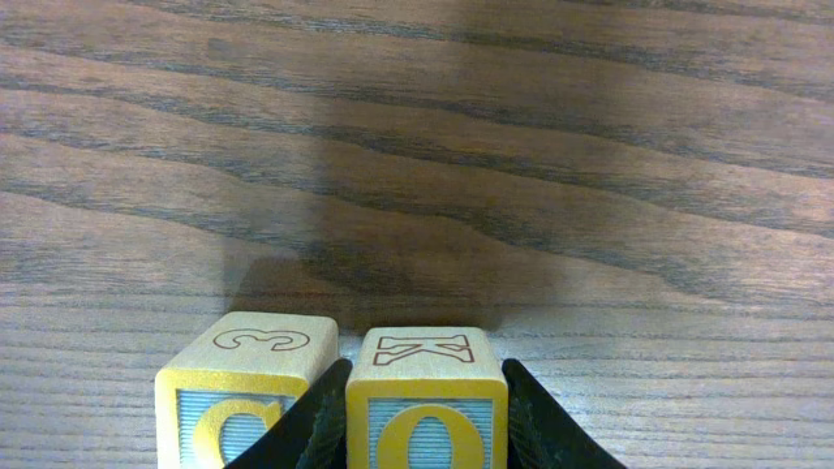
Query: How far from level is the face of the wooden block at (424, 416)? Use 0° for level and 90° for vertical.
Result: 4°
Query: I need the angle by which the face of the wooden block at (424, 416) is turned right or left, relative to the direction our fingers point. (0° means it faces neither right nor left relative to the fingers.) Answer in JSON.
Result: {"direction": "right", "degrees": 1}
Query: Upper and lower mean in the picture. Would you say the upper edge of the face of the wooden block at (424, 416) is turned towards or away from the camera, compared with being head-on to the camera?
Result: towards
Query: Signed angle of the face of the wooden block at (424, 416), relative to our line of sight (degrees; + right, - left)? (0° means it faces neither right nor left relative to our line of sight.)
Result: 1
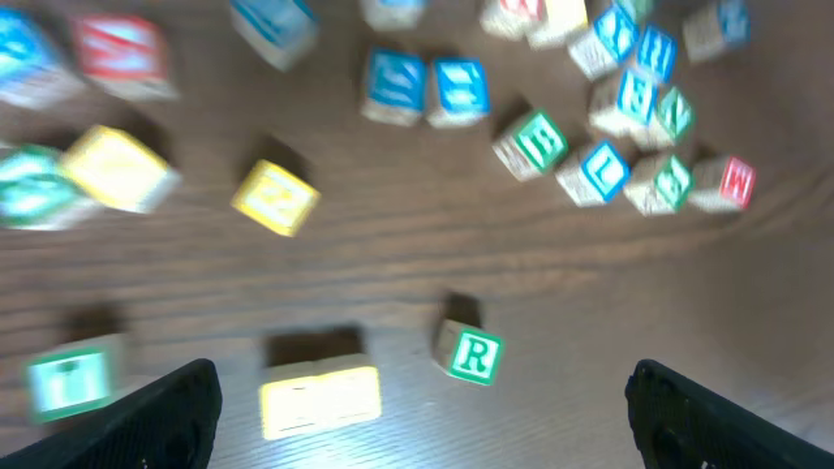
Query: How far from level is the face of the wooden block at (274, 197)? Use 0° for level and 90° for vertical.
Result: 1°
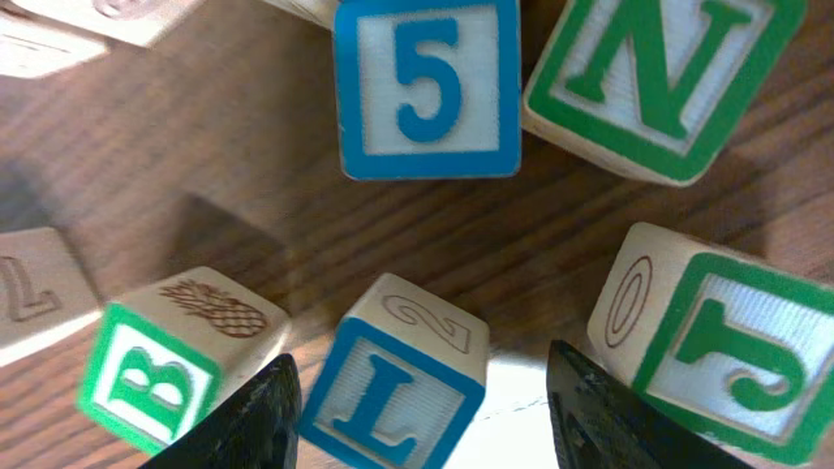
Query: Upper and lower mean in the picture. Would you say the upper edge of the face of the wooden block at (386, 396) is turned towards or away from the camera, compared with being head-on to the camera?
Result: towards
